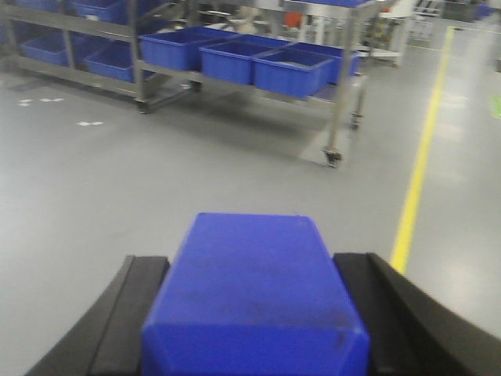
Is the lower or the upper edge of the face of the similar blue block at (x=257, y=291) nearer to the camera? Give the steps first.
Normal (right, down, forward): [0.03, -0.94, -0.34]
Result: The lower edge.
